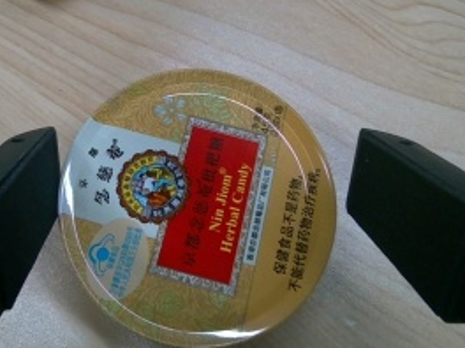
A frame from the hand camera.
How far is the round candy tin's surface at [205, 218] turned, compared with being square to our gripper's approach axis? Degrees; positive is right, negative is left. 1
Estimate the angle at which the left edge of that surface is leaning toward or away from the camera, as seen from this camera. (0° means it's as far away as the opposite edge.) toward by 6 deg
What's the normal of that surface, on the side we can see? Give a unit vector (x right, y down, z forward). x=0.17, y=-0.17, z=-0.97
